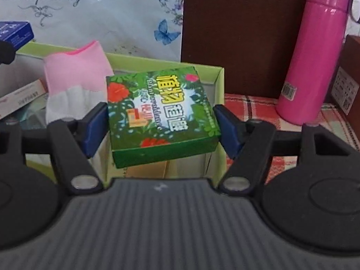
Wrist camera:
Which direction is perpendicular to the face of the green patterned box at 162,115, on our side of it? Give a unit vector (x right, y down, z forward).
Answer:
x=0.03, y=-0.49, z=-0.87
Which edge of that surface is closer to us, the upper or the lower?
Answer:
lower
